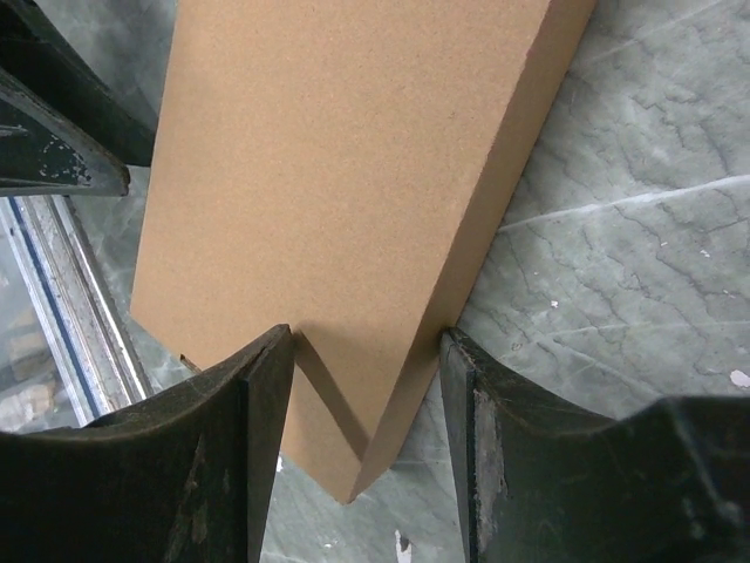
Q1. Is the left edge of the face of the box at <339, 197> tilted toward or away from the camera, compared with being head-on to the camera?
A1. away

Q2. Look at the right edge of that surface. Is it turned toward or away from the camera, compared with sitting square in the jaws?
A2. toward

